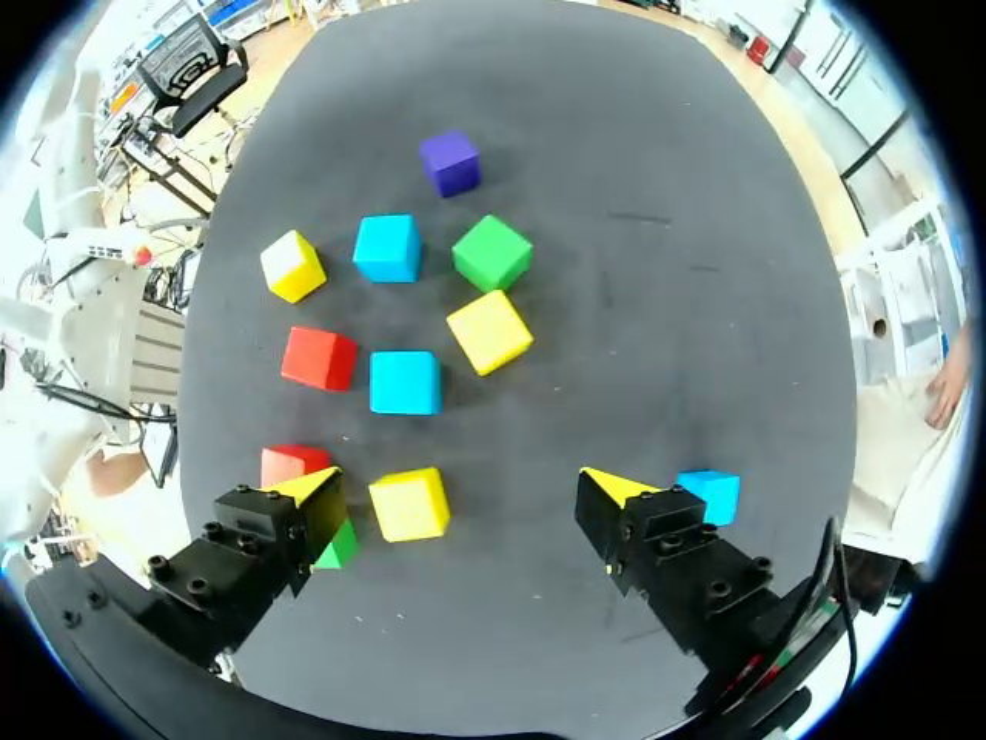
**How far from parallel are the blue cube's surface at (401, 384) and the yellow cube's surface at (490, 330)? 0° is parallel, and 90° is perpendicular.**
1°

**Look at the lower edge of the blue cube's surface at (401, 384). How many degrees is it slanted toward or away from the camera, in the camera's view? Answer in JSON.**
{"direction": "toward", "degrees": 5}

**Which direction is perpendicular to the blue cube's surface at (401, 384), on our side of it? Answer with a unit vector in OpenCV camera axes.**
[0.00, -0.13, -0.99]

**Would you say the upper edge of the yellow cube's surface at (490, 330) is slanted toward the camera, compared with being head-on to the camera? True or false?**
false

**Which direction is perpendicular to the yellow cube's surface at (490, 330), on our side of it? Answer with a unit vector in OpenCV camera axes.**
[-0.01, -0.11, -0.99]

